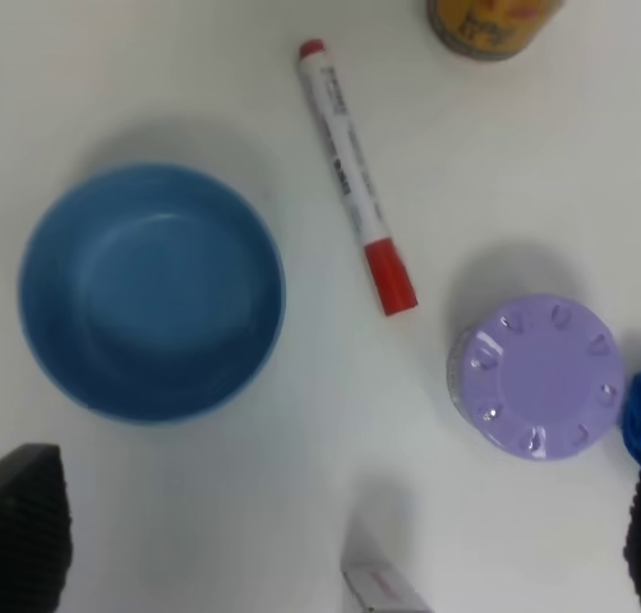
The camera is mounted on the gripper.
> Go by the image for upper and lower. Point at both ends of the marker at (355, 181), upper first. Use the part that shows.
(305, 42) and (403, 311)
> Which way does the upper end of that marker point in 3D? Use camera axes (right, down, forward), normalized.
(-0.33, -0.93, 0.14)
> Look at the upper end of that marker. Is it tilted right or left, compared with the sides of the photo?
Left.
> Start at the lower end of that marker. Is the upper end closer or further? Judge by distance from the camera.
Further.
